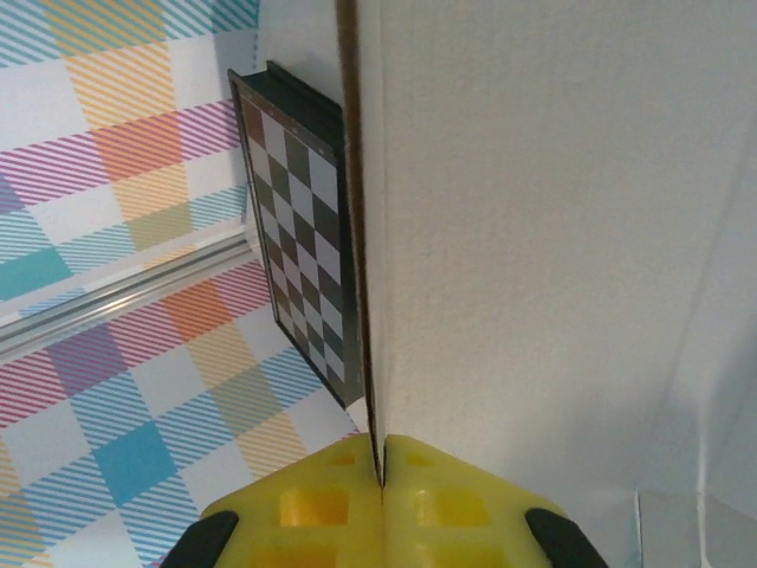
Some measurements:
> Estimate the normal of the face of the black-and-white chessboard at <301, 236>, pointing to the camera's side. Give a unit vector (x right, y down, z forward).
(-0.79, 0.41, -0.45)
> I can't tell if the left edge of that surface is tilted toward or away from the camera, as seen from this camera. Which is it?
away
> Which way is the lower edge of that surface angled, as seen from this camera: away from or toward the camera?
away
